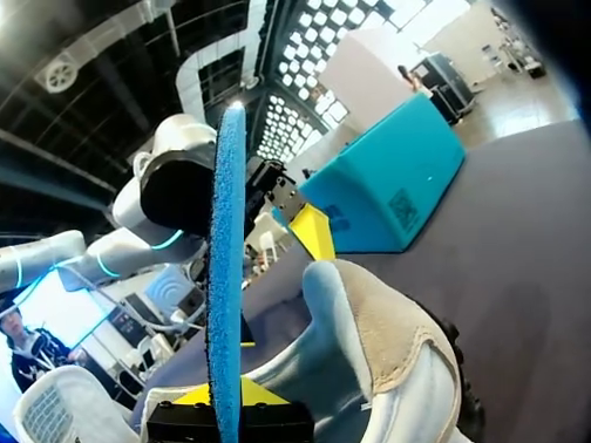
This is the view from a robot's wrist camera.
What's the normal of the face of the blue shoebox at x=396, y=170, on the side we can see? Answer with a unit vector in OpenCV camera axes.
x=0.33, y=-0.13, z=-0.93
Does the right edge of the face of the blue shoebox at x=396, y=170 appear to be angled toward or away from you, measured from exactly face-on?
away
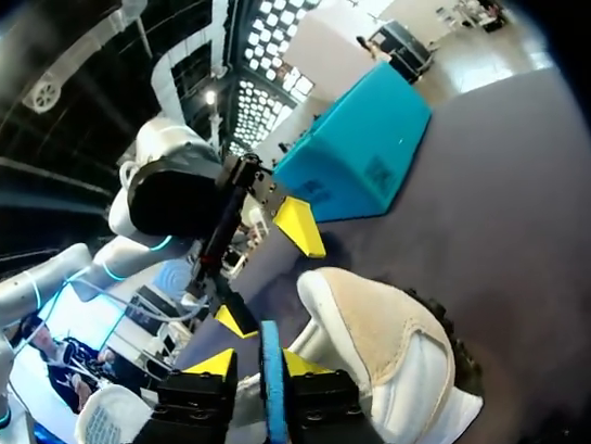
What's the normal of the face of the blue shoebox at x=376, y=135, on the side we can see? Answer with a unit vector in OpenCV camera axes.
x=0.37, y=-0.06, z=-0.93
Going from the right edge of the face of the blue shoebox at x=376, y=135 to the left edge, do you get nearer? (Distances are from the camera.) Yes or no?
yes
